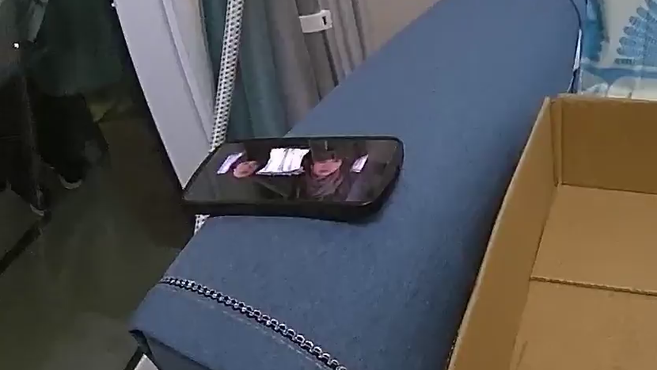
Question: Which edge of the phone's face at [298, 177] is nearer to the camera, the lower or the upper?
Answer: lower

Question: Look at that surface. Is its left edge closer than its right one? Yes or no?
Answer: no

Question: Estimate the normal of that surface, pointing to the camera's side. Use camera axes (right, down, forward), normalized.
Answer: [-0.23, -0.78, -0.58]

